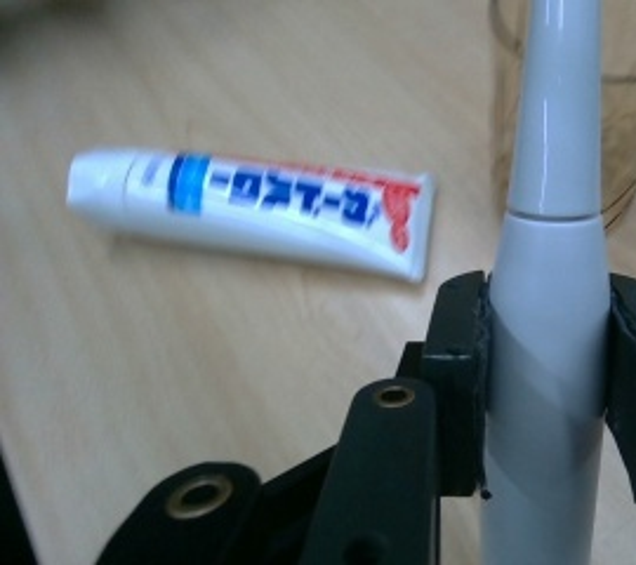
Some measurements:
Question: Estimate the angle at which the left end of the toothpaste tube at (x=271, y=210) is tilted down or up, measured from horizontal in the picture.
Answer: Up by 8 degrees

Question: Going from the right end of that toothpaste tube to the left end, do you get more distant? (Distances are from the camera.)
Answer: Yes

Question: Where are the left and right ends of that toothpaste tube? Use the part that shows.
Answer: (x=68, y=182) and (x=428, y=232)

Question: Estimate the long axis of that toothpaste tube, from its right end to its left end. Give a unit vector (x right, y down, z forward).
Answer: x=-0.97, y=-0.13, z=0.21

